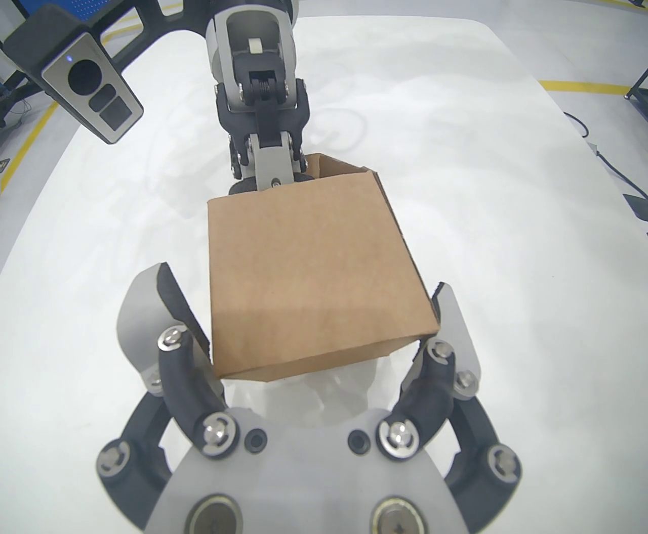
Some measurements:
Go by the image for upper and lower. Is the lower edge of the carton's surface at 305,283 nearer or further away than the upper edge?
nearer
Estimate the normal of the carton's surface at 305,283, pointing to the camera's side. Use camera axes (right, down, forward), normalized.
x=-0.01, y=-0.45, z=-0.90
